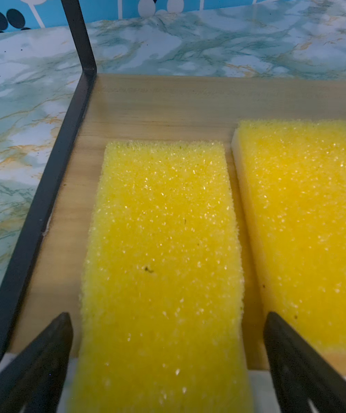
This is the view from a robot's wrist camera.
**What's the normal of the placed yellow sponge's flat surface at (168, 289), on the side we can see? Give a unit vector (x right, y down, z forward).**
x=0.03, y=-0.48, z=-0.87

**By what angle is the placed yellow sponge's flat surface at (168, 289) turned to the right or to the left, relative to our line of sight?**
To the right by 1°

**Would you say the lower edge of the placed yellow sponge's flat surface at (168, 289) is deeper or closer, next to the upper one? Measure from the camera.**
Closer

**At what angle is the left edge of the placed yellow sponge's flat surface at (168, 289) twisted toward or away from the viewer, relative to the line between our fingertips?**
0°

